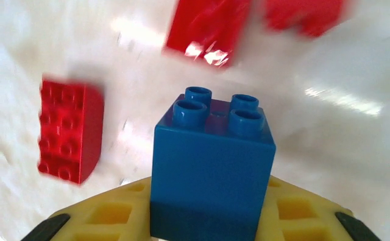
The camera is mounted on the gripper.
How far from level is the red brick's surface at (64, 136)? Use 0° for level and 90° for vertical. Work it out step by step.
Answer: Normal (right, down, forward): (-0.18, 0.24, -0.96)
Up: (-0.26, 0.21, -0.94)
Result: 5 degrees
